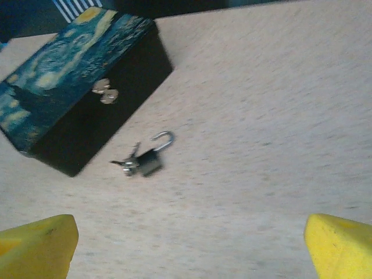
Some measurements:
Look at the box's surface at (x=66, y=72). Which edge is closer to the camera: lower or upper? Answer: lower
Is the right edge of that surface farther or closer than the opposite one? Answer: closer
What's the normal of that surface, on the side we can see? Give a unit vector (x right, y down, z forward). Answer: x=-0.27, y=-0.49, z=-0.83
